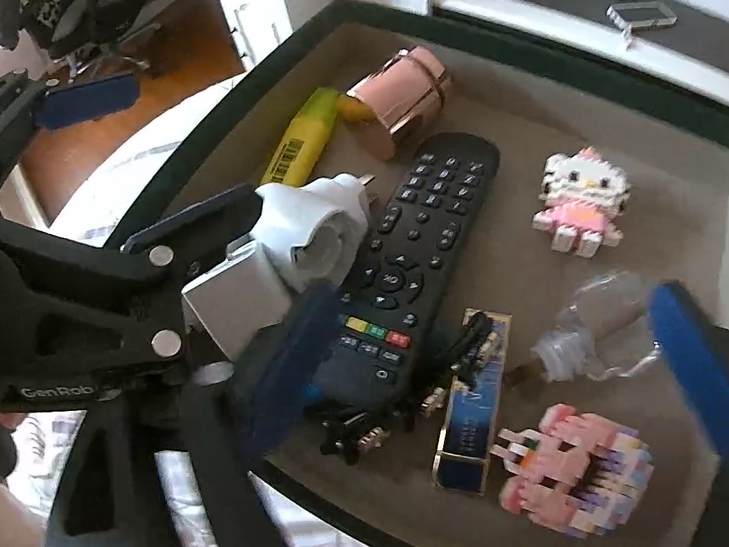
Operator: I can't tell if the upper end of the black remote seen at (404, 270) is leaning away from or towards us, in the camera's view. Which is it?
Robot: away
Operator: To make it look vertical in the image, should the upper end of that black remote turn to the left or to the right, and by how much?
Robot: turn it left by 24 deg
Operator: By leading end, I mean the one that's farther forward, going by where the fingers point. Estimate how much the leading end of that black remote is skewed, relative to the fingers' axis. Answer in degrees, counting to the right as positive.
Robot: 17
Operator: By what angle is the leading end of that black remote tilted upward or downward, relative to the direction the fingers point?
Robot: up by 31 deg
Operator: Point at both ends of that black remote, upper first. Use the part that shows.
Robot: (468, 131) and (345, 409)
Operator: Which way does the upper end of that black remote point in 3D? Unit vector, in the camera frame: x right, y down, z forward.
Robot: (0.42, -0.82, 0.39)
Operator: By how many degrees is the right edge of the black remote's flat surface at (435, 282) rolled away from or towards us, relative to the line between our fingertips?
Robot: towards by 1 deg
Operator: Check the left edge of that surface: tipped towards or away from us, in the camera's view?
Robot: away
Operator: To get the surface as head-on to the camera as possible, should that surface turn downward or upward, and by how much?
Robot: turn it down by 30 deg
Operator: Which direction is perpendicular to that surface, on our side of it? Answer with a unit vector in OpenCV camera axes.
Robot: (-0.25, -0.51, -0.82)
